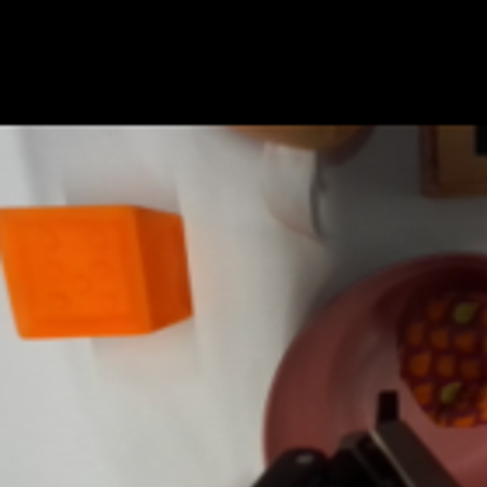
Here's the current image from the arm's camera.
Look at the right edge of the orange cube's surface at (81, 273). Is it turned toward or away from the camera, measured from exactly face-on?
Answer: toward
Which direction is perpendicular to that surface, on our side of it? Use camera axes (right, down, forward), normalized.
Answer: x=-0.23, y=0.02, z=-0.97
